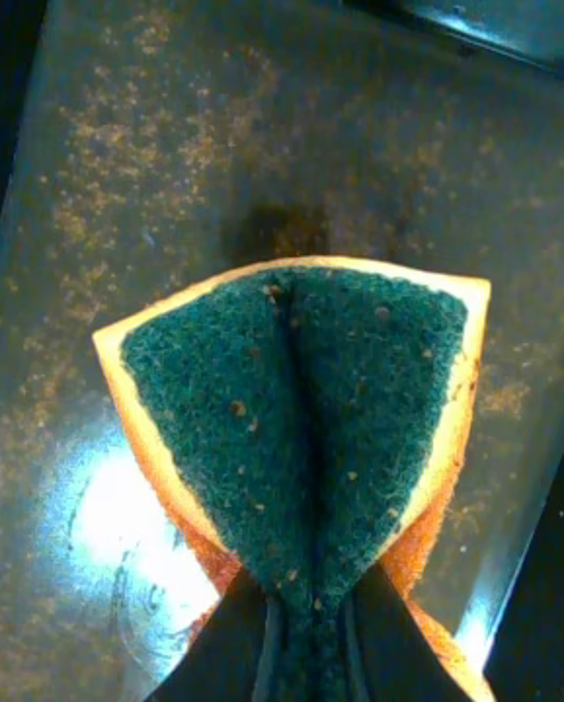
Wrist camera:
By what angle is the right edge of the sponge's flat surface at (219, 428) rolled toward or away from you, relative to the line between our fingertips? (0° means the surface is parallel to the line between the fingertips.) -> toward me by 2 degrees
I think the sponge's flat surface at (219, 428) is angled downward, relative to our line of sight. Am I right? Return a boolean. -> false
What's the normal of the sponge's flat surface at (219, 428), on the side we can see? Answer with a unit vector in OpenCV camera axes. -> (-0.07, -0.40, -0.91)
